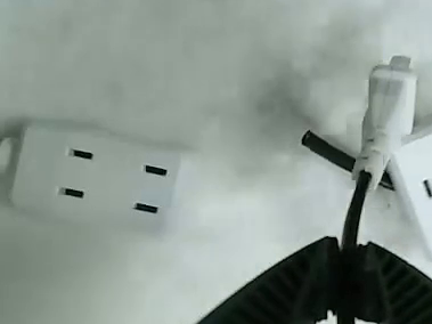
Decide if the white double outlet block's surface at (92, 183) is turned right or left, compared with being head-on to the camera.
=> Left
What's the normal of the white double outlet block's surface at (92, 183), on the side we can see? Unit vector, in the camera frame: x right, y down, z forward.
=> [-0.25, -0.17, -0.95]
